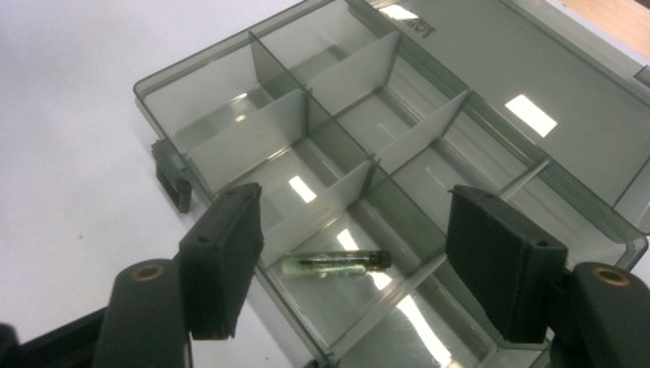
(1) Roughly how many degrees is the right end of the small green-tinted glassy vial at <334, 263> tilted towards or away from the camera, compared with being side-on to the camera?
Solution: Away from the camera by 4 degrees
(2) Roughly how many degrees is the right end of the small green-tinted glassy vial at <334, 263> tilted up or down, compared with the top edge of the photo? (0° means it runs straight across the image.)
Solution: Up by 3 degrees
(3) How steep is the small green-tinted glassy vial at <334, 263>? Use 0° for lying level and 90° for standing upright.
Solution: 0 degrees
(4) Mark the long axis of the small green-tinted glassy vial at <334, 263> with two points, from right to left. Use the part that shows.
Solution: <391, 259> and <278, 266>
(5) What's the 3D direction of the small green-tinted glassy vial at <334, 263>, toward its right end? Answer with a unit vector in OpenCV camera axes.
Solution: (1.00, -0.04, 0.06)
